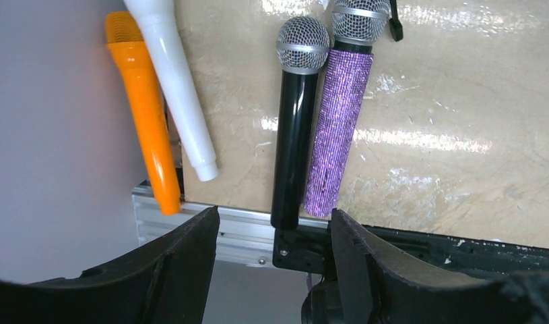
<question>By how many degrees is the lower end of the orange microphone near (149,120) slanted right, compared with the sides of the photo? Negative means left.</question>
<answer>14</answer>
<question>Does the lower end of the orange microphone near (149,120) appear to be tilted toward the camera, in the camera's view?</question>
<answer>no</answer>
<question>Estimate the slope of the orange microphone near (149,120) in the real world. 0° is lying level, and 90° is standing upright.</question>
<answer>1°</answer>
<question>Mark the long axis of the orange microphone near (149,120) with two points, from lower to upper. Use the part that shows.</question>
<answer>(173,213) and (121,12)</answer>
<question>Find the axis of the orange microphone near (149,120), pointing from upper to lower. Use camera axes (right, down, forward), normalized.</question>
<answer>[0.08, 0.92, 0.39]</answer>
